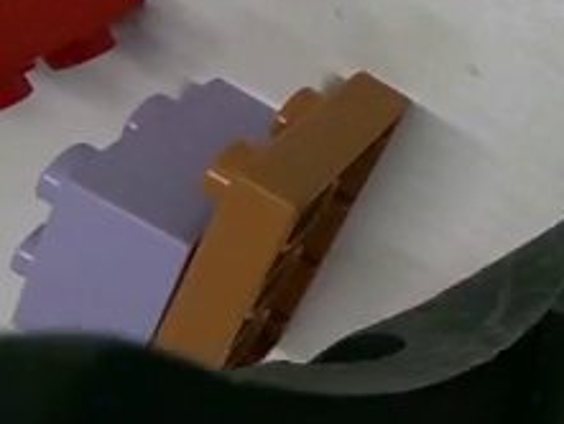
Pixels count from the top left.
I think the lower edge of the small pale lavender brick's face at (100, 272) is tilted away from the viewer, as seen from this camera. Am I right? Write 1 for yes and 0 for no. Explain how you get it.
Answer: Normal (right, down, forward): x=-0.53, y=0.49, z=-0.69
Result: 1
